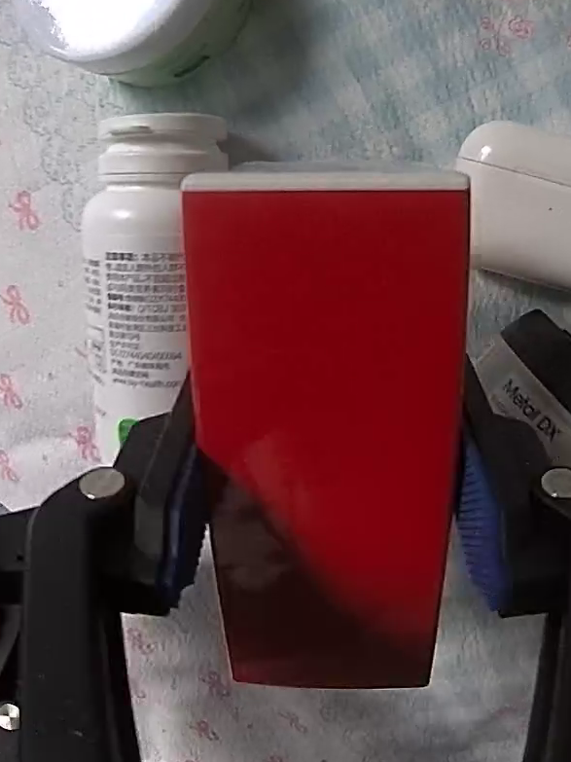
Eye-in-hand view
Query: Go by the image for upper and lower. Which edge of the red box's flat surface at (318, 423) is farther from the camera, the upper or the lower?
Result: Lower
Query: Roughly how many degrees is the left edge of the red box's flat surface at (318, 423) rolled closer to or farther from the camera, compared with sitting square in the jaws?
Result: Farther by 4 deg
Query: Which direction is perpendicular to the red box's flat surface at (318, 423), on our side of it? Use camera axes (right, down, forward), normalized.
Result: (-0.13, 0.38, -0.92)
